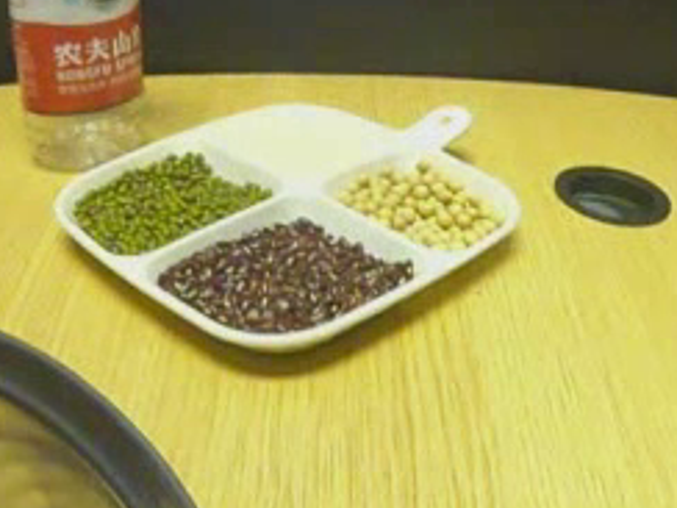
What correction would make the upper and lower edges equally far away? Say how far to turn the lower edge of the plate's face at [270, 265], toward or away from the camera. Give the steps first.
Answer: Normal (right, down, forward): x=0.00, y=-0.81, z=-0.58
Result: Turn it away from the camera by 54 degrees.
